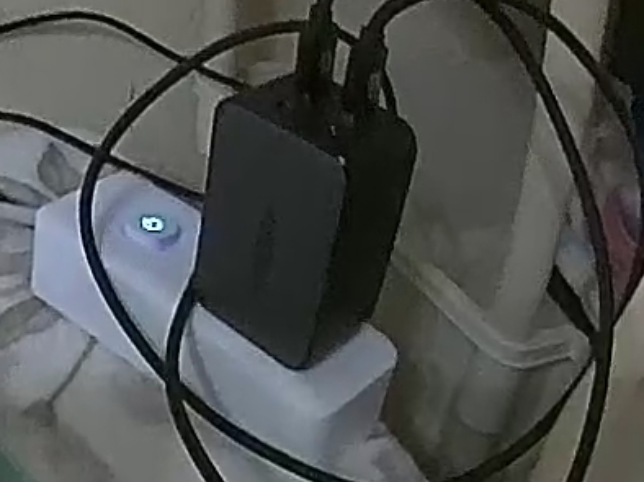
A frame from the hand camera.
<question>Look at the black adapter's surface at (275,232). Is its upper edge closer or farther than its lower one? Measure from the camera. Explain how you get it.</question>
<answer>Normal (right, down, forward): (-0.50, 0.35, -0.79)
Result: Closer</answer>
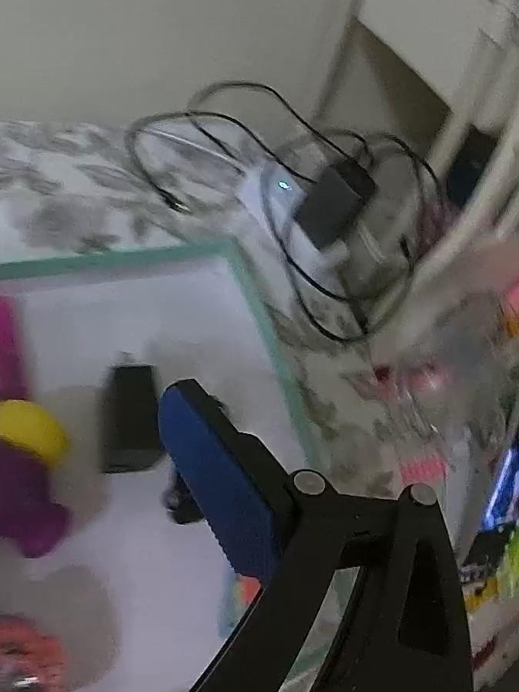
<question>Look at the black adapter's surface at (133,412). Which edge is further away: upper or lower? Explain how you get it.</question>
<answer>Normal (right, down, forward): (0.40, -0.55, -0.73)
Result: The upper edge</answer>
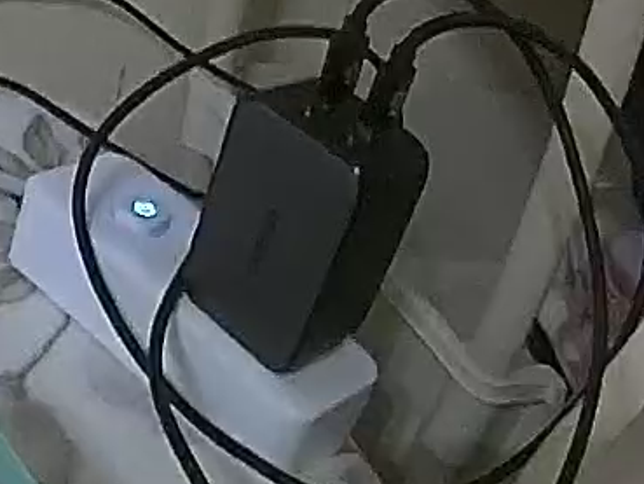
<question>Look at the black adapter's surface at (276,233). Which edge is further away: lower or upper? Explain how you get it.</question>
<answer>Normal (right, down, forward): (-0.51, 0.27, -0.81)
Result: The lower edge</answer>
